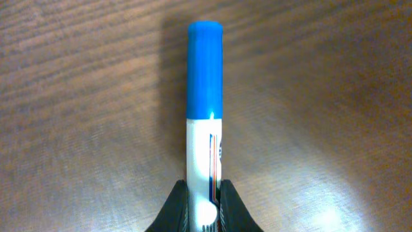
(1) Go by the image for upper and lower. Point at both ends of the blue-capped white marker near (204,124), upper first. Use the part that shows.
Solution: (206,21) and (202,231)
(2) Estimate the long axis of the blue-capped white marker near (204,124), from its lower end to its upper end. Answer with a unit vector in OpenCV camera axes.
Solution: x=0.02, y=-1.00, z=-0.03
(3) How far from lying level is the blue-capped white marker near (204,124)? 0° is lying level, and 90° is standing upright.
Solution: 4°
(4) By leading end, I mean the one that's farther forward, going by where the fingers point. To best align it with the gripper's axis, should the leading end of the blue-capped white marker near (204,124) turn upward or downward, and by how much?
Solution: turn it down by 66°
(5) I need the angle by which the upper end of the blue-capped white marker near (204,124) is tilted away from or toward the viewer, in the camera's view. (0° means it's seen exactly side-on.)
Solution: toward by 5°
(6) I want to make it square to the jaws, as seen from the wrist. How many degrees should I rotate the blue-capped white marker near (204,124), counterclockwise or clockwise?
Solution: 0°
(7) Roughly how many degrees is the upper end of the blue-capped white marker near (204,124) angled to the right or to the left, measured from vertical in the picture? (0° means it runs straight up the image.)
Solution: right by 1°
